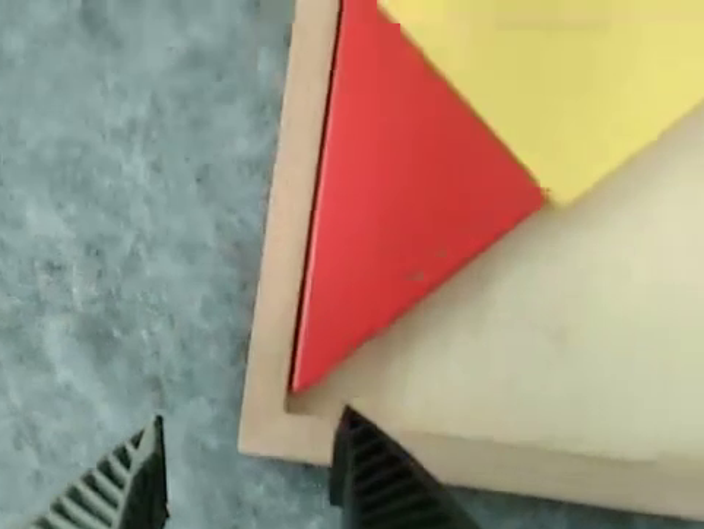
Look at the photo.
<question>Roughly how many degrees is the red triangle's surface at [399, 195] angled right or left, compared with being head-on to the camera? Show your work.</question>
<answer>Normal (right, down, forward): [0.01, -0.20, -0.98]
Result: right by 4 deg</answer>
